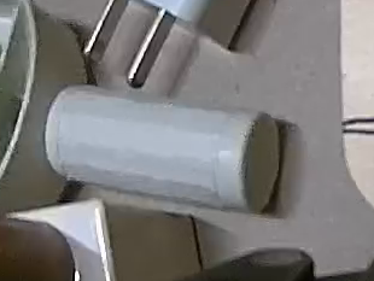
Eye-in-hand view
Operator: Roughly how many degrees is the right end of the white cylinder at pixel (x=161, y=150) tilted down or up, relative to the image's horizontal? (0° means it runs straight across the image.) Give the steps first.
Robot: Ends: right (x=278, y=174); left (x=46, y=124)
Result: down by 12 degrees
